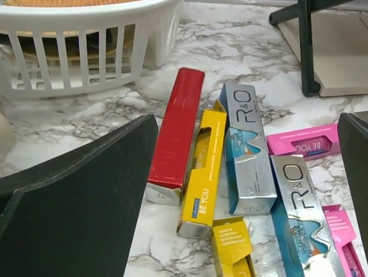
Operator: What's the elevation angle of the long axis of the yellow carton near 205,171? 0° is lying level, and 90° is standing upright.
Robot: 1 degree
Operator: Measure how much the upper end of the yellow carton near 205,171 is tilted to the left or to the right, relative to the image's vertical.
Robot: 9 degrees right
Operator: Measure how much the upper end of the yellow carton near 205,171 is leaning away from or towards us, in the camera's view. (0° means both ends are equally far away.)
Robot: 34 degrees away
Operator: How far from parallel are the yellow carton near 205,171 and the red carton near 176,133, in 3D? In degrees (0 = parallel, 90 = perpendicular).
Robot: 3 degrees
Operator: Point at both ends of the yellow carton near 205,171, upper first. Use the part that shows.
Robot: 214,110 and 195,238
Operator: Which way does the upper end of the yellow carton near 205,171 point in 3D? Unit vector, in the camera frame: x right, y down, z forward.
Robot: (0.16, -0.77, 0.61)
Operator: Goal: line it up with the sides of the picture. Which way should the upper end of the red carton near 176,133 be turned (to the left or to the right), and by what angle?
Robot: Turn it 12 degrees left
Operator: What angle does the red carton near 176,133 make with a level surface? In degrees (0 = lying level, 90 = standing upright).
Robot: 2 degrees
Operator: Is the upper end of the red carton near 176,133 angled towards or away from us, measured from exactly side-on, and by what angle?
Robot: 37 degrees away
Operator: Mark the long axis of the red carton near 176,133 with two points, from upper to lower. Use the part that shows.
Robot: 190,68 and 161,203
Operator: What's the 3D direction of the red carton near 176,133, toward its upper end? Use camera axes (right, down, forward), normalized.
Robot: (0.14, -0.81, 0.57)
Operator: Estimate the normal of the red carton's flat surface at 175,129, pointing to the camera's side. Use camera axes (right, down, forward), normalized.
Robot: (0.10, -0.57, -0.82)
